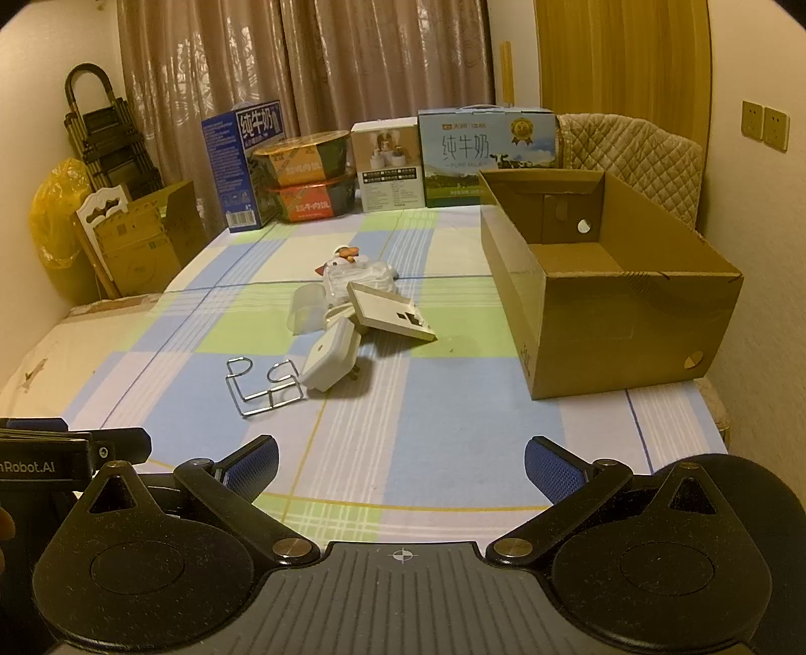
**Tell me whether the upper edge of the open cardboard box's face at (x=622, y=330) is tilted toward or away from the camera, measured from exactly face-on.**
toward

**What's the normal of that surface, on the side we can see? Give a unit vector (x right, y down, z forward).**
x=-0.03, y=0.58, z=-0.82

